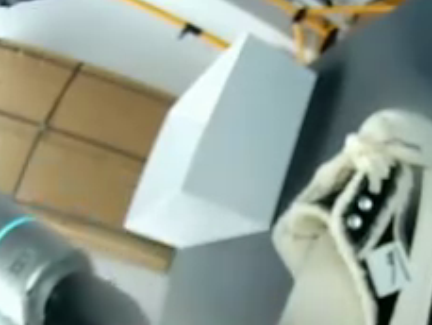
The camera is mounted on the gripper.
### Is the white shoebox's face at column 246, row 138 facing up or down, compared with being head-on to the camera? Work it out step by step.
Normal (right, down, forward): (0.41, -0.24, -0.88)
Result: up

